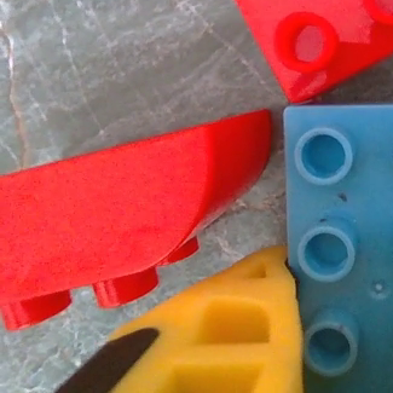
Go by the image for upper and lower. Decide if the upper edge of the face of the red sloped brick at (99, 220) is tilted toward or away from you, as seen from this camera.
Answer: Toward
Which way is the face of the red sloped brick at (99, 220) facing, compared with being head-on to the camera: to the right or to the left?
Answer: Left
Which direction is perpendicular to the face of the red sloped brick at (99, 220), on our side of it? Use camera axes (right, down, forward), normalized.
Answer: [-0.40, 0.21, -0.89]
